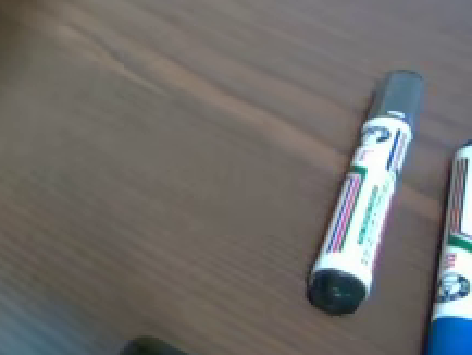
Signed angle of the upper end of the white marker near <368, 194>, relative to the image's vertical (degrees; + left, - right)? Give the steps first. Ends: upper <409, 71>; lower <329, 313>
Result: -18
